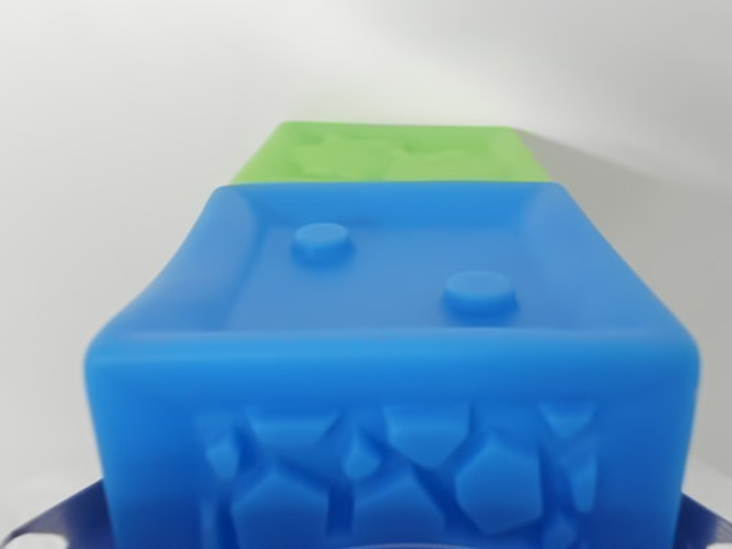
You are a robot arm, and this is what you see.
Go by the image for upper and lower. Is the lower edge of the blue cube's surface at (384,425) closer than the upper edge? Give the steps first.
Normal (right, down, forward): (-0.01, 0.35, -0.94)
Result: No
